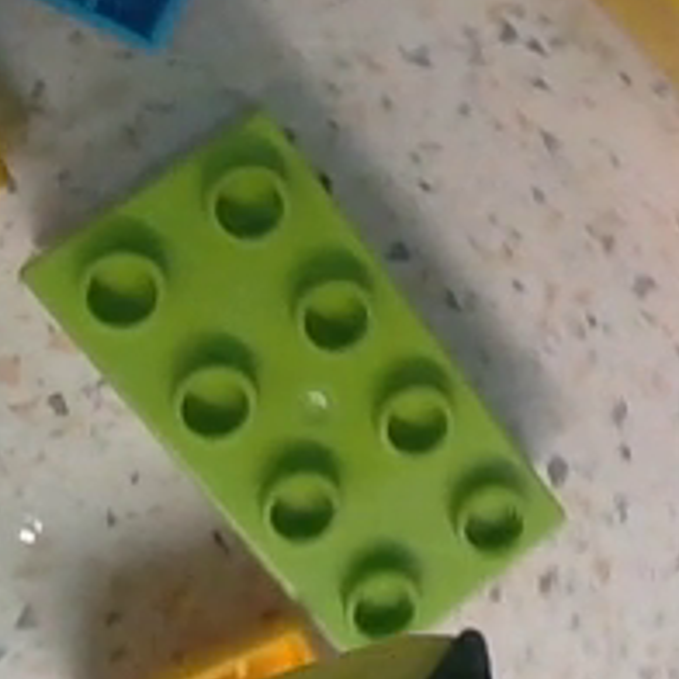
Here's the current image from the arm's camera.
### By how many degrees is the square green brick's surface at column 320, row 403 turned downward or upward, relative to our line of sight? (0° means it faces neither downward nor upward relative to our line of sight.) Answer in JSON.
{"direction": "down", "degrees": 15}

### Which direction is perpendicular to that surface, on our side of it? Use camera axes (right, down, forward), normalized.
(0.14, 0.21, -0.97)

